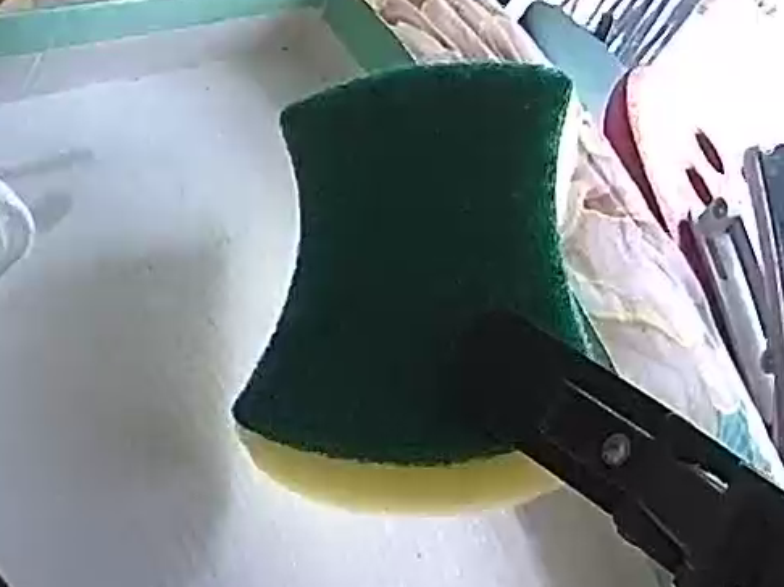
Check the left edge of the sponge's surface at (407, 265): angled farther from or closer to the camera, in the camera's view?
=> Farther
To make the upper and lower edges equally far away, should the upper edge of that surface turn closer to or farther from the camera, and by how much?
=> Turn it 30 degrees closer to the camera
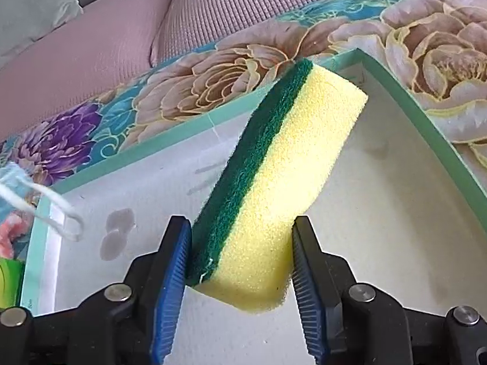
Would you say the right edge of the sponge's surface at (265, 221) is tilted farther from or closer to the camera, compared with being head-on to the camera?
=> Farther
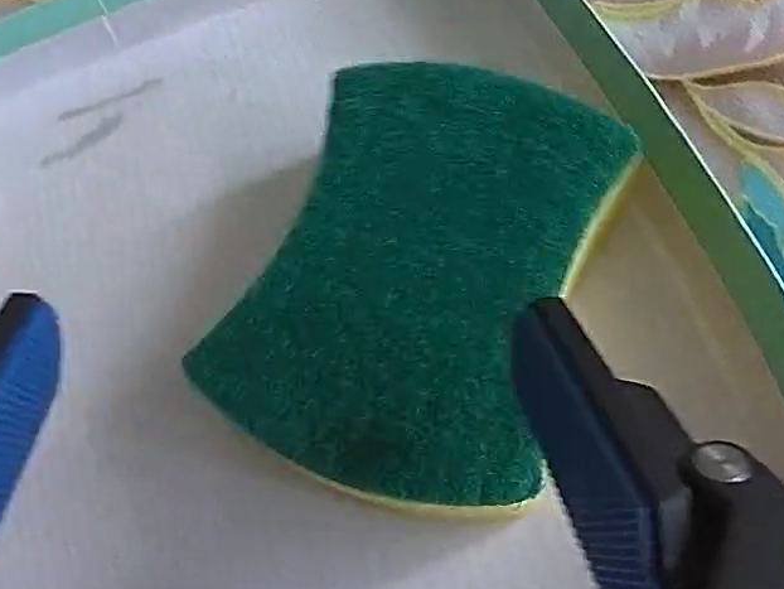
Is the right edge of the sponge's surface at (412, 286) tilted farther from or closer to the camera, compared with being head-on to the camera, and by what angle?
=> 5 degrees closer
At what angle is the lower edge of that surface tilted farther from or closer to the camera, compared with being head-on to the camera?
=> 23 degrees closer
